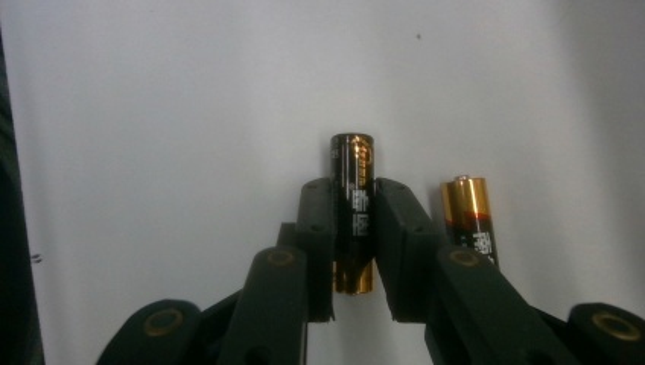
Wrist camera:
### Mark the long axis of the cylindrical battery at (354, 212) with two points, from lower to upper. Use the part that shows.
(355, 294) and (352, 134)

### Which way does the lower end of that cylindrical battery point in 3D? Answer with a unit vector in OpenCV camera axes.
x=0.02, y=1.00, z=-0.07

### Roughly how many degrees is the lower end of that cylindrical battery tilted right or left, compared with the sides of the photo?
1° right

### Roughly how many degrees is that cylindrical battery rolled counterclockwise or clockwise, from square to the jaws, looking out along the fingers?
1° counterclockwise

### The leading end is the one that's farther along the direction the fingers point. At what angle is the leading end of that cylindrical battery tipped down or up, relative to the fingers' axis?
68° up

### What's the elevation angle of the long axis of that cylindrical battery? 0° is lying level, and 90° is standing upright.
1°

